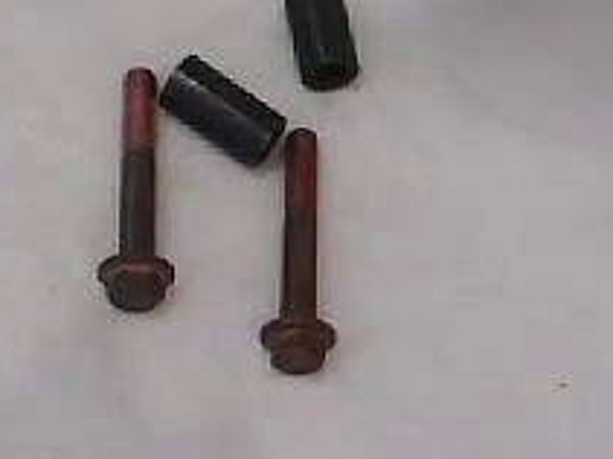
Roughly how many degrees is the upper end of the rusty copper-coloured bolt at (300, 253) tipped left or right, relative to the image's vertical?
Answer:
Right by 1 degree.
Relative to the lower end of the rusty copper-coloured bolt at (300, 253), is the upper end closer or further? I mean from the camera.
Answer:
Further.
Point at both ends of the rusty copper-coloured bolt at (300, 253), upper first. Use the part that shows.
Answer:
(303, 132) and (297, 376)
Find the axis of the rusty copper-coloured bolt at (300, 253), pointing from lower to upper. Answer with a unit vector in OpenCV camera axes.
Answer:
(0.02, -0.86, 0.51)
